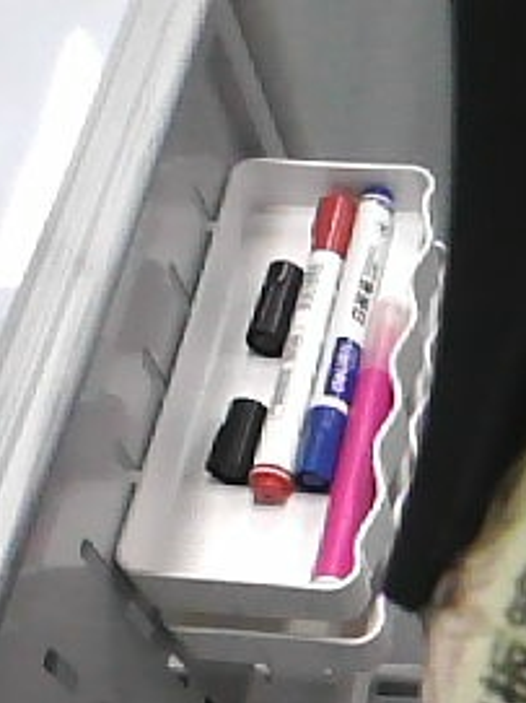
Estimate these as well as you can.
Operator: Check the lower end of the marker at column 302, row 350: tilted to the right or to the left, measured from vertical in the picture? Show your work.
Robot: Ends: lower column 264, row 503; upper column 341, row 191
Result: Left.
